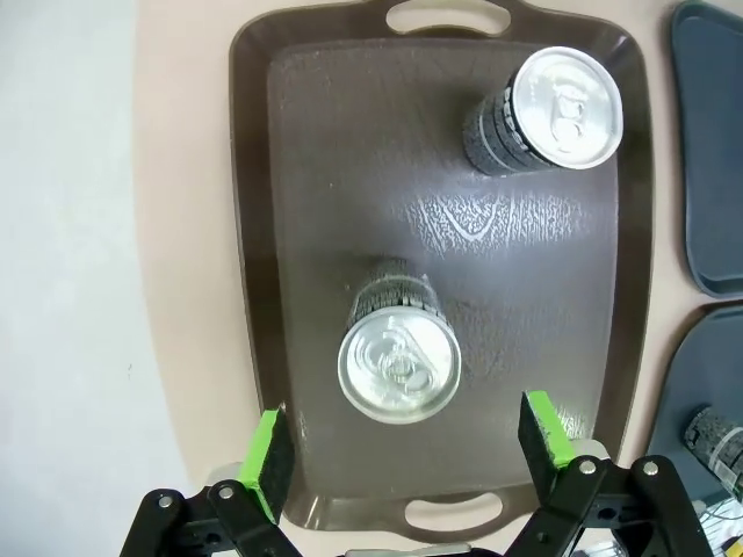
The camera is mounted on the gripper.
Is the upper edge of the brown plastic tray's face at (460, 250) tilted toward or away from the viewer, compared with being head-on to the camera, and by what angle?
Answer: toward the viewer by 9 degrees
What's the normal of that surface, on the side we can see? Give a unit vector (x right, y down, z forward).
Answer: [-0.01, 0.22, -0.98]
